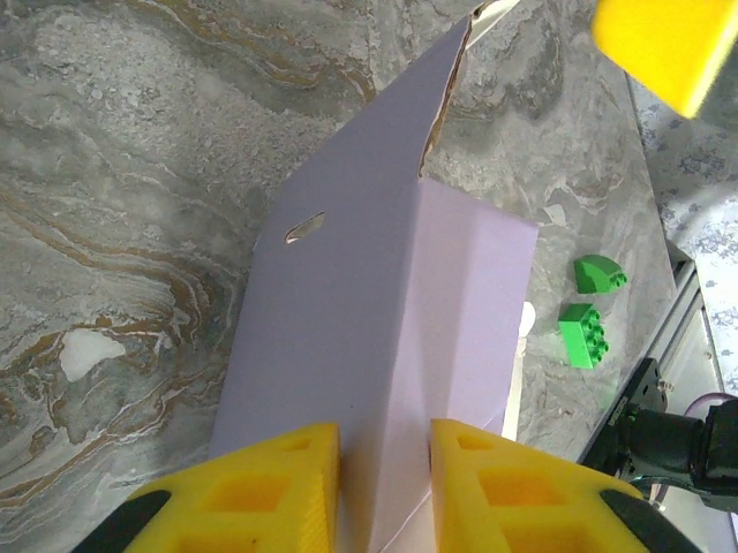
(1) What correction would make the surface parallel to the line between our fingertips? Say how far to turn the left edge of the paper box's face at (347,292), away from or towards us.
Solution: Turn it 57 degrees towards us
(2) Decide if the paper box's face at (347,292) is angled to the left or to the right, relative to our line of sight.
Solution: Left
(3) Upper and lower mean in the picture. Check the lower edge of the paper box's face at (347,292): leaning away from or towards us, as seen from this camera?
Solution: Towards
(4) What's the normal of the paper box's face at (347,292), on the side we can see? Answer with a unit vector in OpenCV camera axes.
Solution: x=-0.86, y=-0.26, z=-0.45
